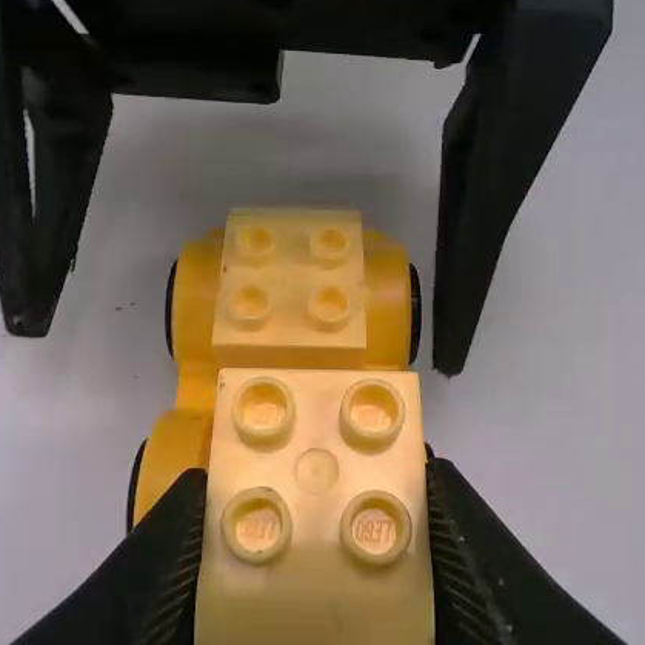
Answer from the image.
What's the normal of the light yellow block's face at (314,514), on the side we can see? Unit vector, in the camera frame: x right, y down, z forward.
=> [0.01, -0.42, -0.91]
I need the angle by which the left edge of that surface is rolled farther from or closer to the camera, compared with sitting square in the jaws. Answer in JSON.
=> {"direction": "none", "degrees": 0}
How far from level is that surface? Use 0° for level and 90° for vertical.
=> 6 degrees.
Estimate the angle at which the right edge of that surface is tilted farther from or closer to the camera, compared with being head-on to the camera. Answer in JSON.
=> {"direction": "none", "degrees": 0}
